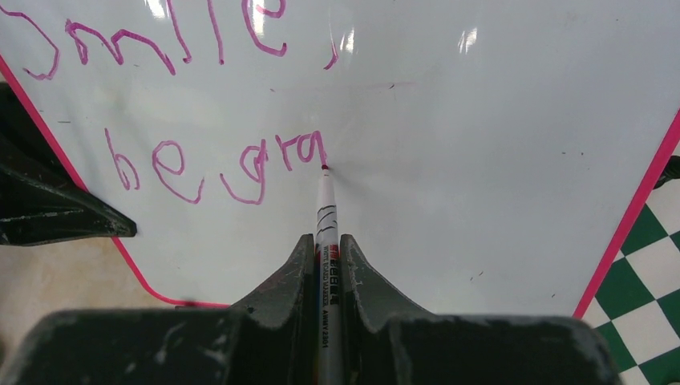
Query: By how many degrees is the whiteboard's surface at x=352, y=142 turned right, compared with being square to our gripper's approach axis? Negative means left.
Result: -9
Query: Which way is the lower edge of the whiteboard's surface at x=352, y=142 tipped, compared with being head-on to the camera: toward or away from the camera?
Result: away
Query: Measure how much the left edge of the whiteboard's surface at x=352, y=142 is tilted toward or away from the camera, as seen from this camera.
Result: 8° away
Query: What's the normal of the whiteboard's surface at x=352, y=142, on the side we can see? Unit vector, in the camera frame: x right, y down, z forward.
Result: (-0.16, 0.58, -0.80)
